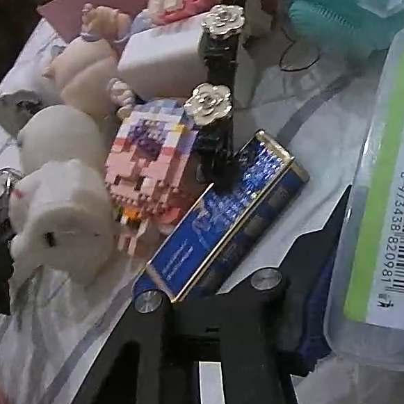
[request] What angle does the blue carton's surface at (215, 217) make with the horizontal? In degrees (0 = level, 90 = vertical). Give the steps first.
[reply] Normal (right, down, forward): x=-0.52, y=-0.35, z=-0.78
Up: x=-0.59, y=-0.38, z=-0.71
Result: 6 degrees
